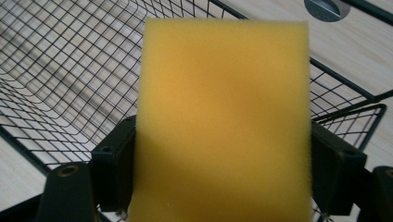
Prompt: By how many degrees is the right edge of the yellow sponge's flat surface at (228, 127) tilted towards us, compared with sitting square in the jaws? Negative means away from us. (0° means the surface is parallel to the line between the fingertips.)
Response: 2

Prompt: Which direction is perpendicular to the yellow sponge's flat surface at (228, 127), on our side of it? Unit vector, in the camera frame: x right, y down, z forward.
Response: [-0.03, -0.03, -1.00]

